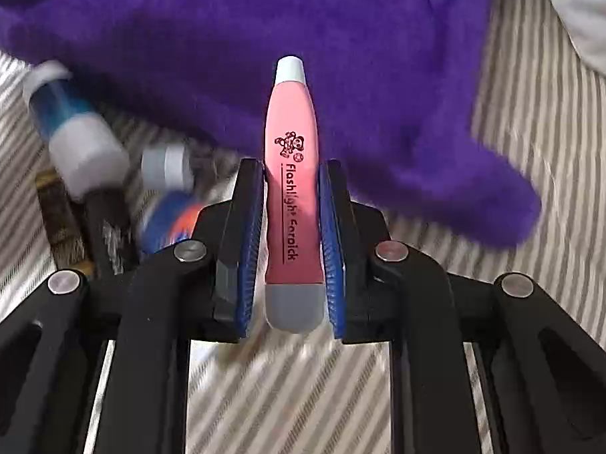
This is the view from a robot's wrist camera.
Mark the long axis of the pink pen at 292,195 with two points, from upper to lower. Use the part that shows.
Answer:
289,57 and 296,333
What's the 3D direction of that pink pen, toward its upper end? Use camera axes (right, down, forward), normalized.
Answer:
[-0.03, -0.98, 0.19]
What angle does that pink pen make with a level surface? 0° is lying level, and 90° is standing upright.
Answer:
4 degrees
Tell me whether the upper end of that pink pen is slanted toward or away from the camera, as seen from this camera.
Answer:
away
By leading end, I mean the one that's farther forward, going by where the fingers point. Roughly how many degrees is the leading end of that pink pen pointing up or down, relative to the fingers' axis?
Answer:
42 degrees up
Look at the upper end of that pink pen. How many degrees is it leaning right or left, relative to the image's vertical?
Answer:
1 degree left
